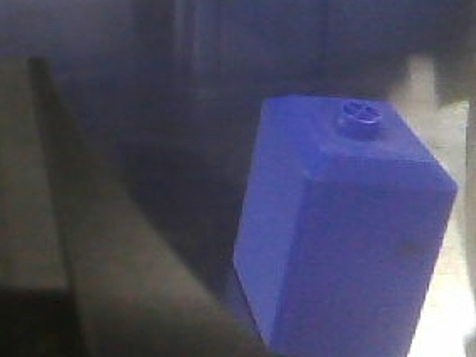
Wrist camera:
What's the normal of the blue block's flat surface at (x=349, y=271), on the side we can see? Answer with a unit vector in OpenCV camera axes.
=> [0.22, 0.58, -0.79]
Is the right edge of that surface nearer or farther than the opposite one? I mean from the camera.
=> Farther.
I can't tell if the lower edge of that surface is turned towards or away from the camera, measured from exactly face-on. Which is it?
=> Away.
